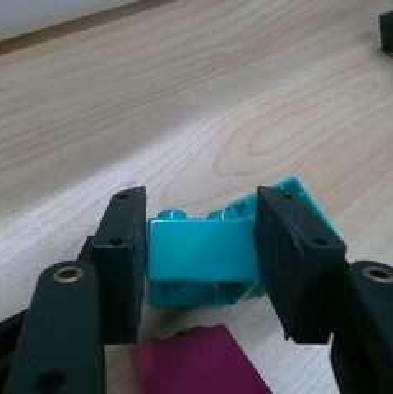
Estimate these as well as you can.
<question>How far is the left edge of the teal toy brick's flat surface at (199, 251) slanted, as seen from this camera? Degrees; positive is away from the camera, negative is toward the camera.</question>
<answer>-7</answer>
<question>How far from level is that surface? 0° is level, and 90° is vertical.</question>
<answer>8°</answer>
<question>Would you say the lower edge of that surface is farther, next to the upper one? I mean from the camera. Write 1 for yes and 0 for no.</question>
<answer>0</answer>
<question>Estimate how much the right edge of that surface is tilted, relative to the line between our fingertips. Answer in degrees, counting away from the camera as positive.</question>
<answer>2</answer>
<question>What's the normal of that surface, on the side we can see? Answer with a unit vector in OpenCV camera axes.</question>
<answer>(0.11, -0.42, -0.90)</answer>
